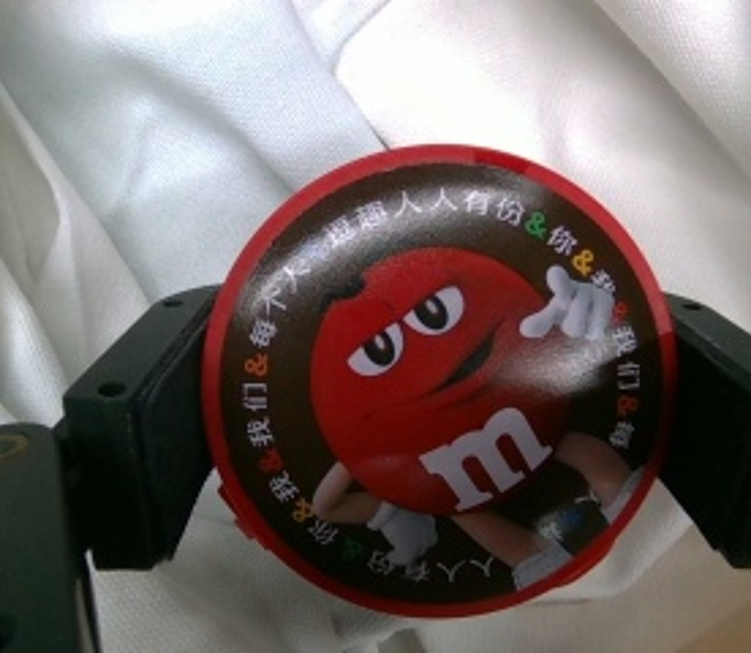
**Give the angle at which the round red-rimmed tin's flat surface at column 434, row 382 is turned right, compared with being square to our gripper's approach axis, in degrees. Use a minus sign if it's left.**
3

